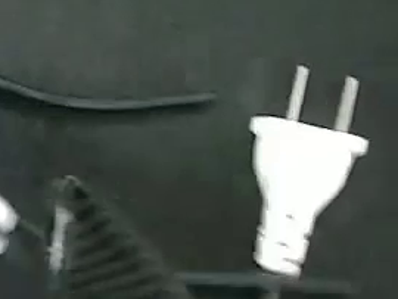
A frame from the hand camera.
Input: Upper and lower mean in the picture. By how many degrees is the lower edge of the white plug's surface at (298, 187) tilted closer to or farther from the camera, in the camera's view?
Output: closer to the camera by 1 deg
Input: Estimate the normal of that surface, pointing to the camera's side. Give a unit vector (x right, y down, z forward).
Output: x=0.07, y=-0.07, z=-1.00
